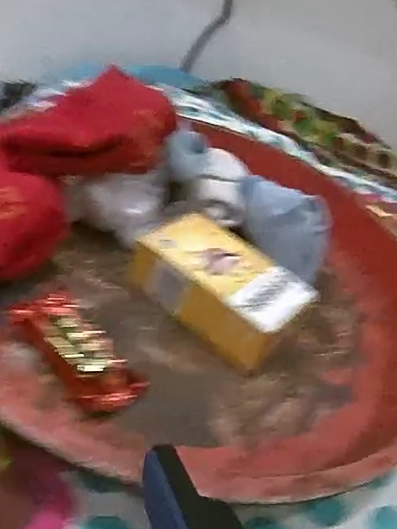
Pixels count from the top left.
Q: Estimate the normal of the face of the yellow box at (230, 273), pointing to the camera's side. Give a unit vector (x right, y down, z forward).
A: x=0.26, y=-0.78, z=-0.58
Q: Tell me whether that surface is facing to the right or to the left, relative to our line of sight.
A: Right.
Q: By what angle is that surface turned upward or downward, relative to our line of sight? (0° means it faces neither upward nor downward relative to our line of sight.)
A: 53° up.
